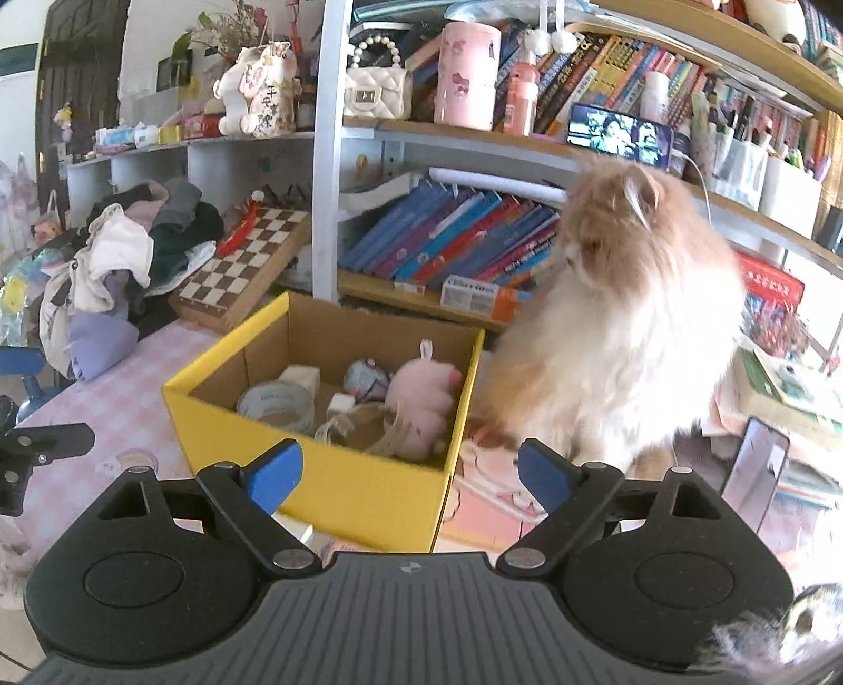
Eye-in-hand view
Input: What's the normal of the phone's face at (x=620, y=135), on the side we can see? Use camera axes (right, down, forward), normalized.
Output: x=-0.41, y=0.16, z=-0.90
